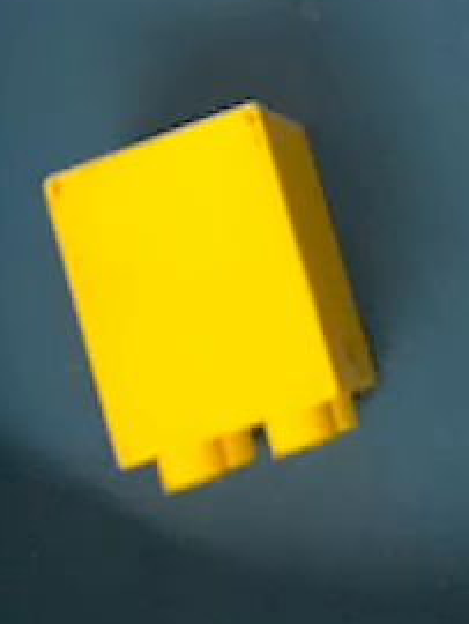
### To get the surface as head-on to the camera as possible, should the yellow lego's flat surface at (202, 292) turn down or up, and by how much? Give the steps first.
Normal (right, down, forward): [-0.24, 0.04, -0.97]
Result: turn it 2 degrees up

